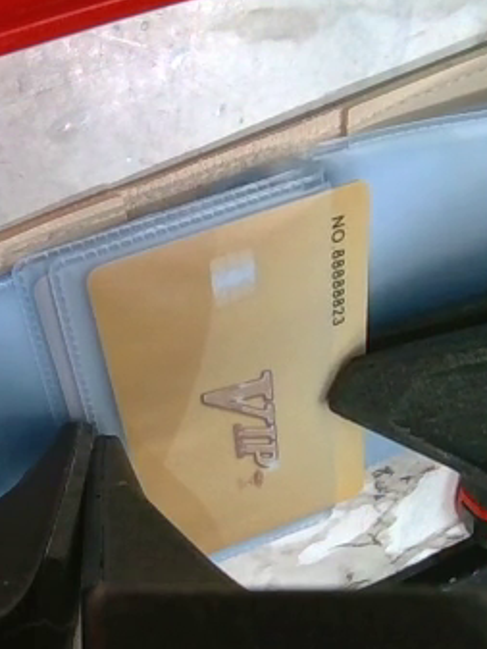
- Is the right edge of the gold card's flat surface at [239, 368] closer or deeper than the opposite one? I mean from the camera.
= Deeper
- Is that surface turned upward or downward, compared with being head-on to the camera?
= Downward
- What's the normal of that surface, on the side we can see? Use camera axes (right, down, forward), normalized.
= x=0.45, y=0.50, z=-0.74
